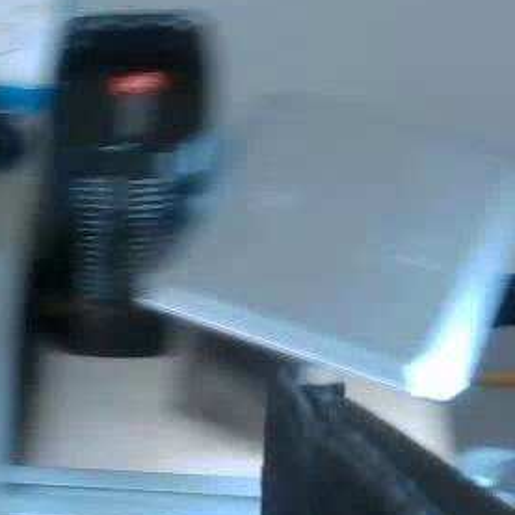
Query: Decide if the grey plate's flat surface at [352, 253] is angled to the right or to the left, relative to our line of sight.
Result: right
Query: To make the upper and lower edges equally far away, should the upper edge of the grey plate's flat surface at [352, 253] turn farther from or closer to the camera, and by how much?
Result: turn it 45° closer to the camera
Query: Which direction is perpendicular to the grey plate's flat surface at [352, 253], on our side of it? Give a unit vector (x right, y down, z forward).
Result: x=0.09, y=-0.70, z=-0.71
